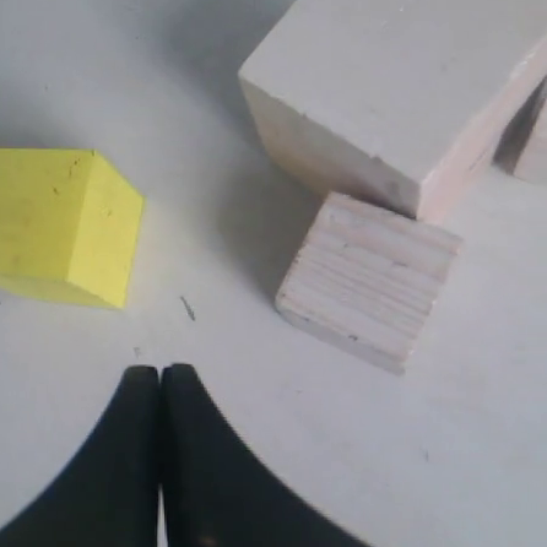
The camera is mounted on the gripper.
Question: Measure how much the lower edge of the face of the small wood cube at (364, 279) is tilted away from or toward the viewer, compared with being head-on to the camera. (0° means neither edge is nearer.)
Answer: 15° toward

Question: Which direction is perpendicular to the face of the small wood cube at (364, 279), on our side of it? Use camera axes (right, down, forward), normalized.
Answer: x=-0.18, y=-0.26, z=-0.95

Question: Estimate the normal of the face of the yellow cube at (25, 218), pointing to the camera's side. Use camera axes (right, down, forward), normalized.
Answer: x=-0.17, y=-0.26, z=-0.95

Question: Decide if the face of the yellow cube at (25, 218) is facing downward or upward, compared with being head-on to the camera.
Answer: up

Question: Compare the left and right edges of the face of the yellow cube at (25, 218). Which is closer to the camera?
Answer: right

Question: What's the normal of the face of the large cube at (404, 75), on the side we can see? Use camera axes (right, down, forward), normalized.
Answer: x=-0.18, y=-0.25, z=-0.95

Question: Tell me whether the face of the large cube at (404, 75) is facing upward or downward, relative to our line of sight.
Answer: up

